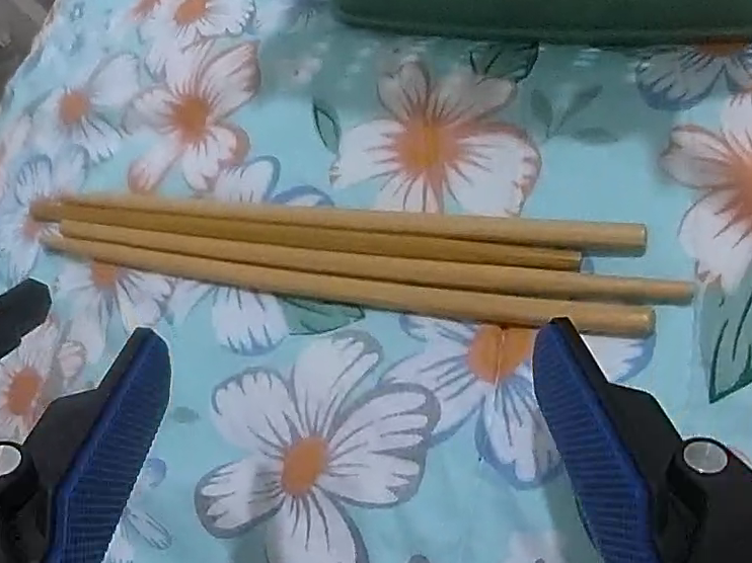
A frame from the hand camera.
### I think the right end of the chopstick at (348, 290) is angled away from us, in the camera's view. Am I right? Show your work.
Ends: right (654, 321); left (44, 241)
Axis, left to right (right, down, forward): x=0.90, y=0.11, z=-0.43
Result: no

